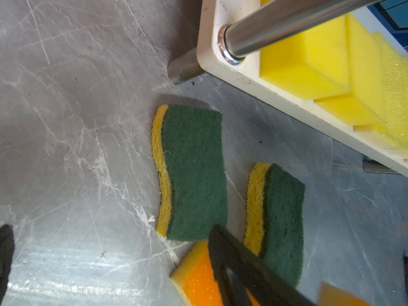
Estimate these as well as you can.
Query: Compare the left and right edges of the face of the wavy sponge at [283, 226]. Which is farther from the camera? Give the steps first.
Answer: Normal (right, down, forward): [0.73, -0.02, -0.69]
Result: the right edge
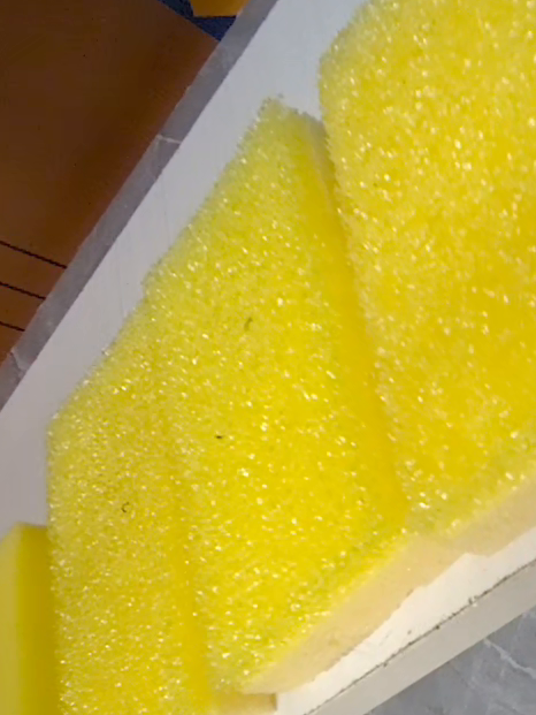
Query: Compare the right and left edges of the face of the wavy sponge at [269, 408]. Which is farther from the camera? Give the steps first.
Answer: Normal (right, down, forward): [-0.85, -0.25, -0.45]
Result: the left edge
